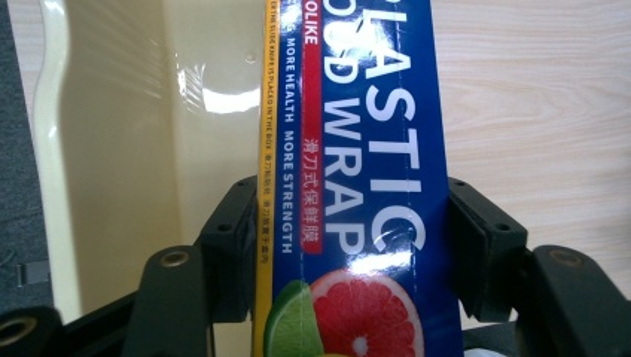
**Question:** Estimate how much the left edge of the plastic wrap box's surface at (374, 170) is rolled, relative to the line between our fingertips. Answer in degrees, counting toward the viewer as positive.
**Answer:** 3

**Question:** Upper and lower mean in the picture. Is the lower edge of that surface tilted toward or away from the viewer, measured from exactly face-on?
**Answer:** toward

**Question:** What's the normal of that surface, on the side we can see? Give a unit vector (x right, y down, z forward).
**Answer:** x=0.06, y=-0.26, z=-0.96

